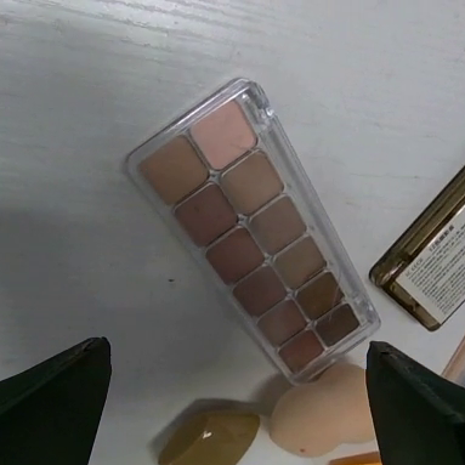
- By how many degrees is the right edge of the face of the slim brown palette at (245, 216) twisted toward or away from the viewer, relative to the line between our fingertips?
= 20° away from the viewer
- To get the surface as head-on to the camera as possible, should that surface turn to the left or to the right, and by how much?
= turn it 20° to the left
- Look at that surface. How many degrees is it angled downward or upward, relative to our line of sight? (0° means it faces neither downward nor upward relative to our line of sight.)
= 19° downward
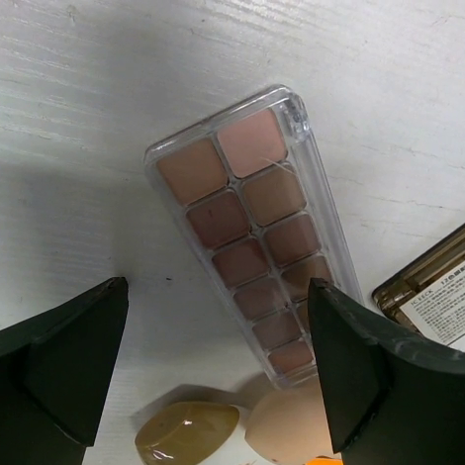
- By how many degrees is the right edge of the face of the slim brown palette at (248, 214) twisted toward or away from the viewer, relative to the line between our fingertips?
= 11° away from the viewer
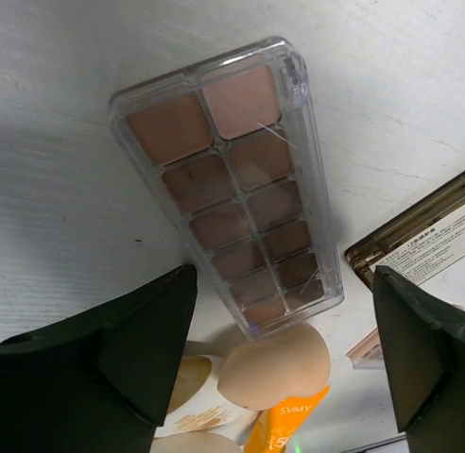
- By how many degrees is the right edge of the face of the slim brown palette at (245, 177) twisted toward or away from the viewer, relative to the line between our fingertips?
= 20° away from the viewer
